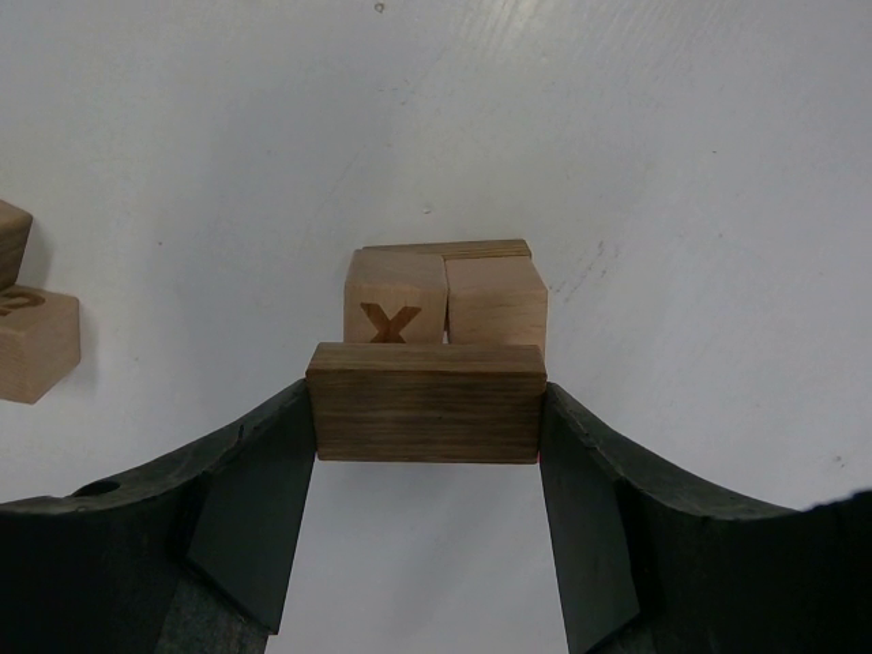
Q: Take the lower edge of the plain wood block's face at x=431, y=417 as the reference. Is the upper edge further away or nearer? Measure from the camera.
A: Nearer.
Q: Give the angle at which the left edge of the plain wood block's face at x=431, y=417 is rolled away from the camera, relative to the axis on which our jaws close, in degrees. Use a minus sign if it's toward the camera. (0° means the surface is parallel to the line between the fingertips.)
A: 1
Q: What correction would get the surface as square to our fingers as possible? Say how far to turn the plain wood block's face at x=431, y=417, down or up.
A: Turn it down by 23°.
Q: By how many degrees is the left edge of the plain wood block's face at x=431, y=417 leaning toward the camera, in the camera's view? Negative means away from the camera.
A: -3
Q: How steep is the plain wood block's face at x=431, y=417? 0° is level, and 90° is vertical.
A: 4°.
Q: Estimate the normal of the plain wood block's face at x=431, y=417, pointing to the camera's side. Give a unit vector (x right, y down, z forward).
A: x=-0.04, y=0.46, z=-0.89
